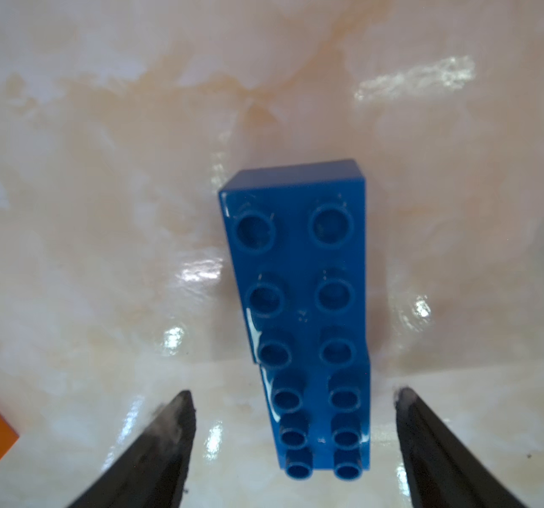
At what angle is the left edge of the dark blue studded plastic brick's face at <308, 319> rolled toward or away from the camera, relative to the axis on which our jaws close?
away by 3 degrees

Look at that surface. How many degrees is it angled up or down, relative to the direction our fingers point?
up by 2 degrees

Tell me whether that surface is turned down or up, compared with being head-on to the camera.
down

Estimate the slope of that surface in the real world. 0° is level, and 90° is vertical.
1 degree

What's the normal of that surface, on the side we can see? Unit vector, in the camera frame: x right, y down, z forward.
(-0.11, 0.43, -0.89)

